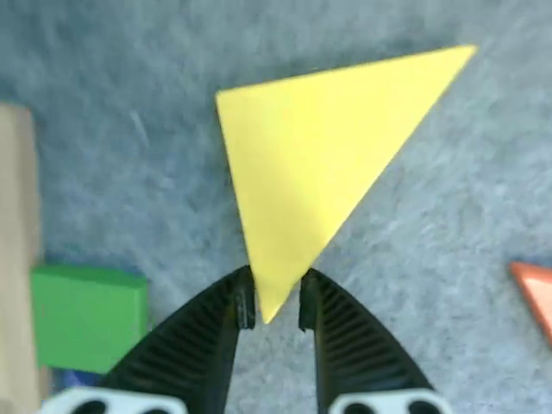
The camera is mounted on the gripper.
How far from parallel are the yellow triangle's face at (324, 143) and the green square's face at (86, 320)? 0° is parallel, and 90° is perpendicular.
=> 2°.
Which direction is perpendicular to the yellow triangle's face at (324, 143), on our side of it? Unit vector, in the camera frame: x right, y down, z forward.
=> (-0.08, 0.26, -0.96)
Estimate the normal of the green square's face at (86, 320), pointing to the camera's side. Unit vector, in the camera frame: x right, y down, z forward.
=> (-0.06, 0.30, -0.95)
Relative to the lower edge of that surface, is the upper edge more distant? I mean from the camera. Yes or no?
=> No.
